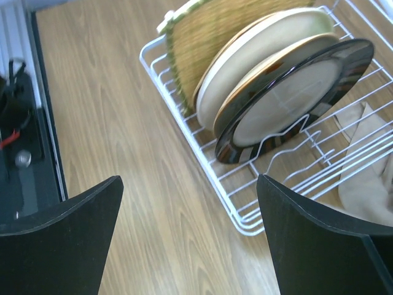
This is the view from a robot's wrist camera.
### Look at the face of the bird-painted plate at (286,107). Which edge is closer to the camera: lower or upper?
the upper edge

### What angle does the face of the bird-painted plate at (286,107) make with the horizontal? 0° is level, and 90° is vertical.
77°

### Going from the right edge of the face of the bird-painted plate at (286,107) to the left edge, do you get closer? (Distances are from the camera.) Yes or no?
yes

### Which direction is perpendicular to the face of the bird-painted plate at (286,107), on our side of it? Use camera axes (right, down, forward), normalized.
(0.40, 0.79, -0.47)

